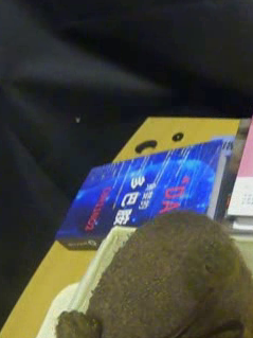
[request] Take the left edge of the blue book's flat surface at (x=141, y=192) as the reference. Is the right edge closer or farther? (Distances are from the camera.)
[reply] closer
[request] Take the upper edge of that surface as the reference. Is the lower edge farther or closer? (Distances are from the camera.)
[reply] closer
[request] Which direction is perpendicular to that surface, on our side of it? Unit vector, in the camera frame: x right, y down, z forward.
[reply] (-0.55, -0.67, -0.51)
